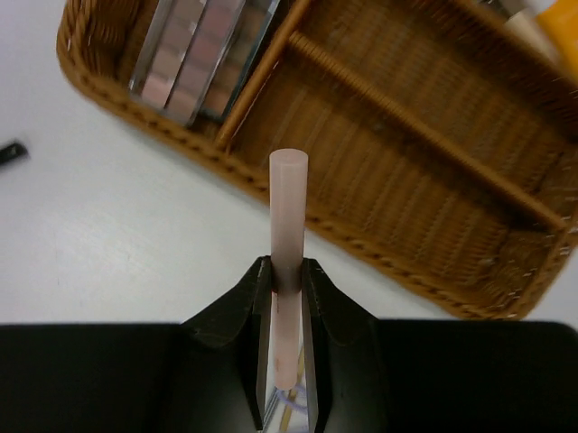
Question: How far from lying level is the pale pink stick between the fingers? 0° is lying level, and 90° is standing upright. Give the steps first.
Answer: Ends: upper (290, 149); lower (286, 390)
Axis, lower to upper (right, down, forward): (0.01, -0.85, -0.53)
Up: (0.06, 0.18, -0.98)
Result: 22°

